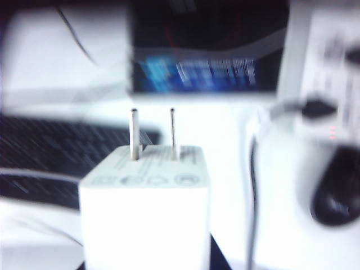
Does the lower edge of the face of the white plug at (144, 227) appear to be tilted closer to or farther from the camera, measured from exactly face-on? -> farther from the camera
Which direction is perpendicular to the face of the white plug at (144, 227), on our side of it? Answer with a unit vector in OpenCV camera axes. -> [-0.03, 0.18, -0.98]
